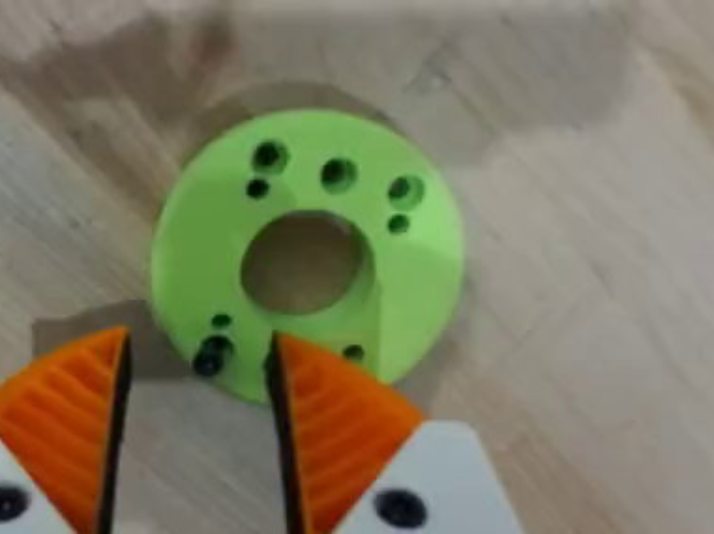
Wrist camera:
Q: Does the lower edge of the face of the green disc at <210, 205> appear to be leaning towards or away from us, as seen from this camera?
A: away from us
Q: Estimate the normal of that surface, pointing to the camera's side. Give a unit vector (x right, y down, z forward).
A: x=0.28, y=0.28, z=-0.92
